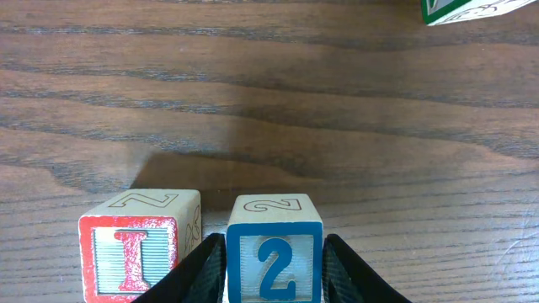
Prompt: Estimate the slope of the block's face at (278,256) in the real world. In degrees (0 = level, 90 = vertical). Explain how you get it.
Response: Normal (right, down, forward): (0.02, 0.08, -1.00)
Up: (0.02, 0.13, -0.99)
Result: 3 degrees

